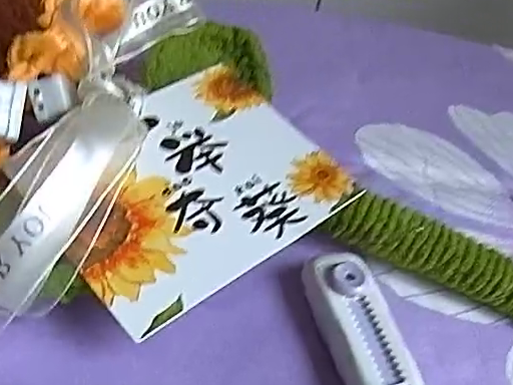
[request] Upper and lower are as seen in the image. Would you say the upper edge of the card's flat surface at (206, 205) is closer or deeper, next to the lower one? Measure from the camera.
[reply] deeper
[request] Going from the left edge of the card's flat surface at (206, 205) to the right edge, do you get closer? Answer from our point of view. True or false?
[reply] false
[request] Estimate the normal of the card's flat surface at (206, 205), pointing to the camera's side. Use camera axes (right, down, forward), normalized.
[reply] [0.19, -0.61, -0.77]
